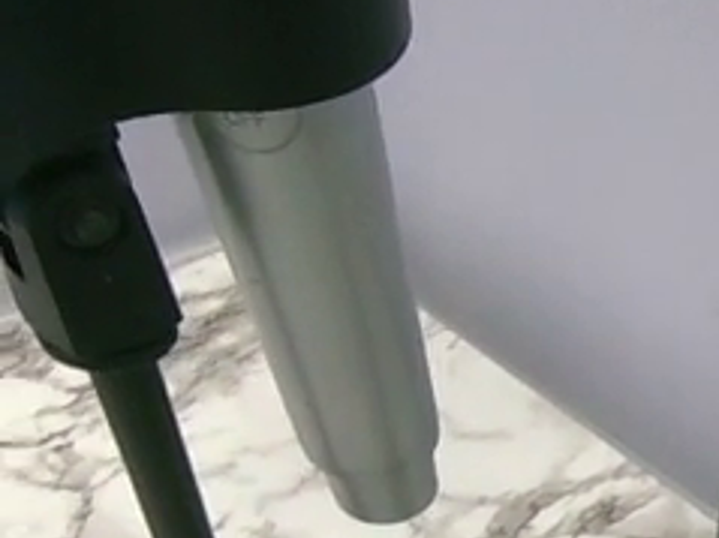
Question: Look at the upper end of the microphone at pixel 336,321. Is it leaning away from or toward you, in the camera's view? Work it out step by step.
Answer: Ends: upper 268,96; lower 397,522
Axis, lower to upper (right, down, forward): (-0.14, -0.74, -0.65)
Result: Toward

